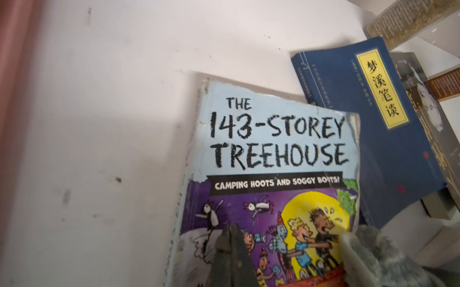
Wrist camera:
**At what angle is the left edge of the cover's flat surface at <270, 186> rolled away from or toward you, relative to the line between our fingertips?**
15 deg toward

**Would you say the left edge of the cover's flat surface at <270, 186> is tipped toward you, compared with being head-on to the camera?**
yes

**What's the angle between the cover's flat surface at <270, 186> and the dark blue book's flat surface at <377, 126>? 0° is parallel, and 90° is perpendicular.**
1 deg

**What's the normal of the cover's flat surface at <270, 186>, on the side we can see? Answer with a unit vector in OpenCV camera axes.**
x=0.26, y=-0.15, z=-0.95

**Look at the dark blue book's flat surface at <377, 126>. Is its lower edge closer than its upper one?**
yes

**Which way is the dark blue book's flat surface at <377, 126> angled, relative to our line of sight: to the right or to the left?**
right

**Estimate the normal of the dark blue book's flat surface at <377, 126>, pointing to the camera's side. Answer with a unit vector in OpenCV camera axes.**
x=0.26, y=-0.17, z=-0.95

